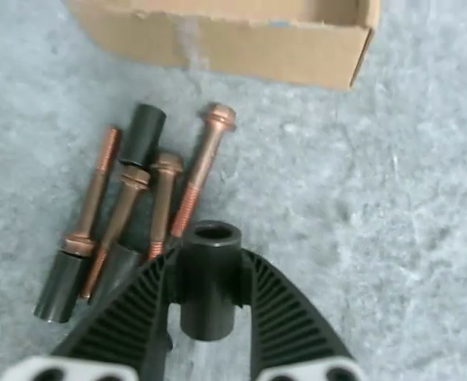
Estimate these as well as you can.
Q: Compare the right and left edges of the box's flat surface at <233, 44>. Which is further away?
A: Left.
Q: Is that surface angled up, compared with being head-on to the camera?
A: No.
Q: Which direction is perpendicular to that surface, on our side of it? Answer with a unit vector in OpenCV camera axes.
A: [-0.22, 0.96, -0.16]
